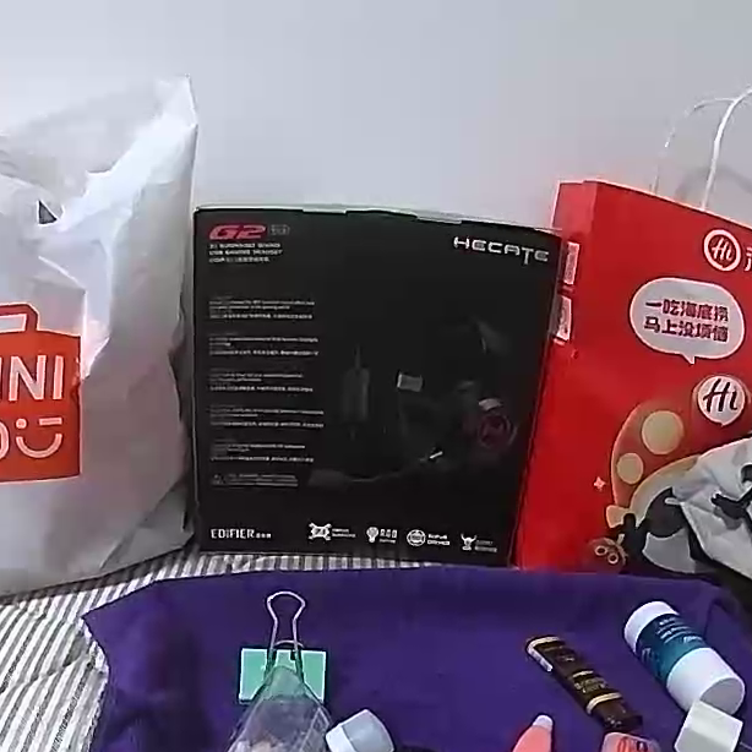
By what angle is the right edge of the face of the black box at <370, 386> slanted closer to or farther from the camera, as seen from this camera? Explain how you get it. Normal (right, down, forward): x=0.04, y=0.21, z=-0.98
Result: 2° farther
